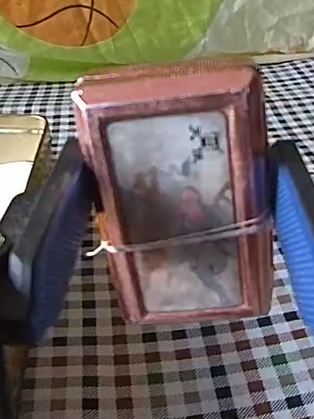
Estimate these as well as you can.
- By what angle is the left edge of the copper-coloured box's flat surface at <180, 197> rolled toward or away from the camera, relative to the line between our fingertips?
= 1° toward
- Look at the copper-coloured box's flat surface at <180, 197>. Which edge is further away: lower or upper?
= Lower
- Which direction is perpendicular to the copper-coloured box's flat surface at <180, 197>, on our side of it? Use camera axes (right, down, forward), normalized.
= (-0.02, 0.52, -0.86)
